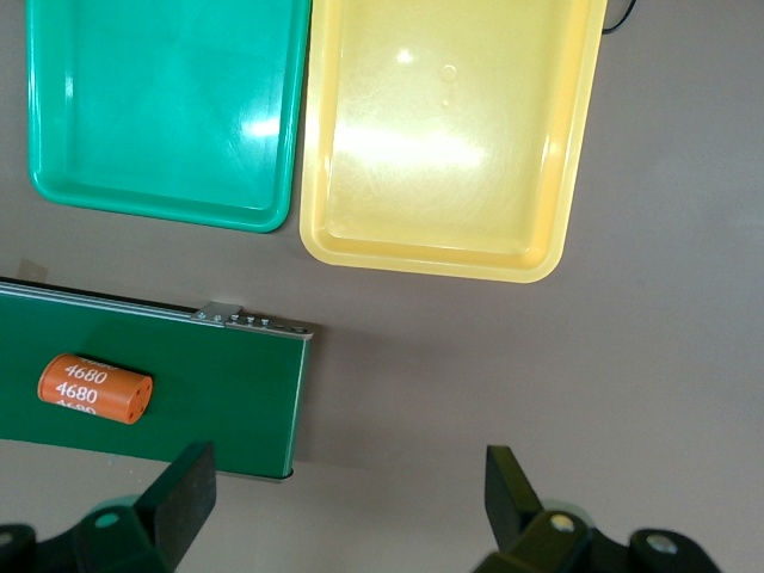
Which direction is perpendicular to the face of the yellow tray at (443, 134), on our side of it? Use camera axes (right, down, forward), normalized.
(0.01, 0.21, -0.98)

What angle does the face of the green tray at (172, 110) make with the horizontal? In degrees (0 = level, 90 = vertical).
0°

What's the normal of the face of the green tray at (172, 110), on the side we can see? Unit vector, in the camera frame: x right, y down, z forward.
(0.01, 0.20, -0.98)

